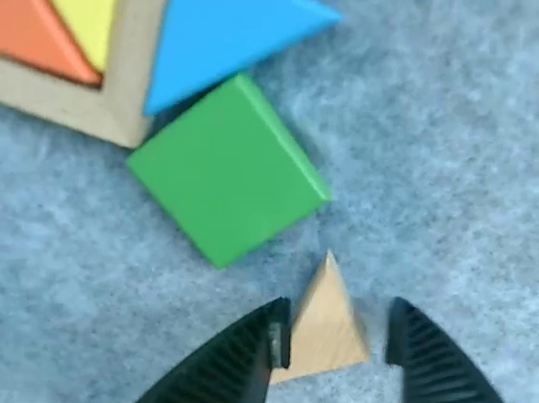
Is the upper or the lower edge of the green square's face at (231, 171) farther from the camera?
lower
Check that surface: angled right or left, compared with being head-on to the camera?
left
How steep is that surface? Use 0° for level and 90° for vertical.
1 degree
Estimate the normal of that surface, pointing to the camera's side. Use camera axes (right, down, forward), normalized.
x=-0.15, y=0.36, z=-0.92
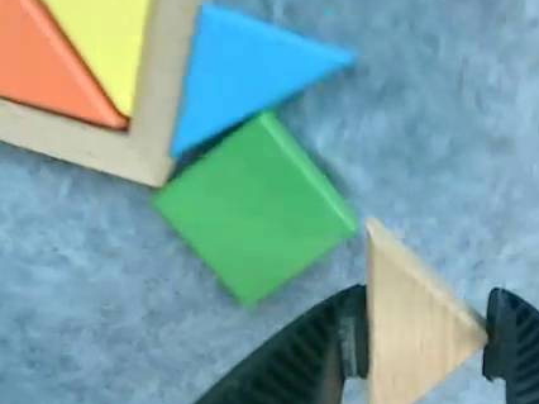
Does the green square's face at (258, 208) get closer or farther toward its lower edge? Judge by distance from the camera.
farther
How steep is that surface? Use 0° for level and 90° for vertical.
1 degree
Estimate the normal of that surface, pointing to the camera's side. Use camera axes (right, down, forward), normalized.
x=-0.22, y=0.32, z=-0.92
